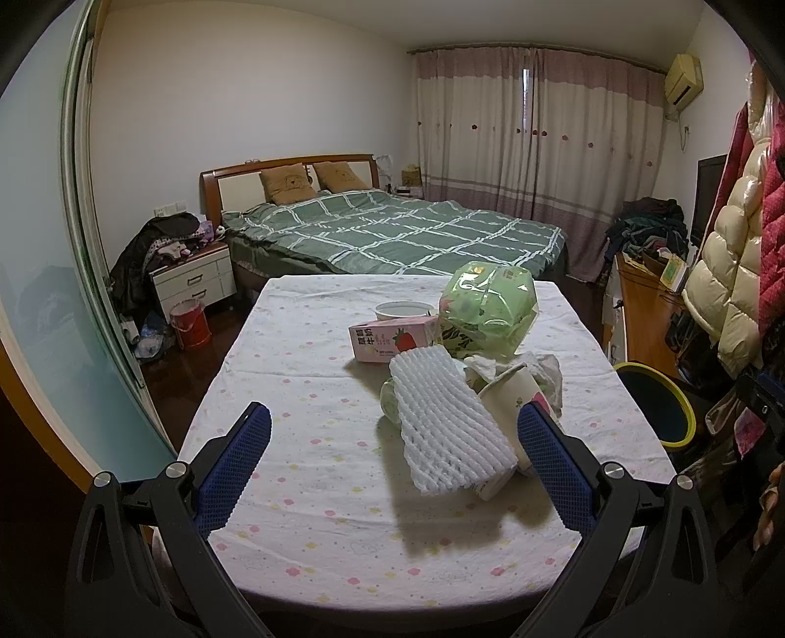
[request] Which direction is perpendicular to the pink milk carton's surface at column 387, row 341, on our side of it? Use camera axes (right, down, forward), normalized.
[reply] [-0.59, 0.27, -0.76]
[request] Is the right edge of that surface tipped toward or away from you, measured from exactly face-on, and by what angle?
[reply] 40 deg toward
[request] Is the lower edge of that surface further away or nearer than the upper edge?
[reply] Further away
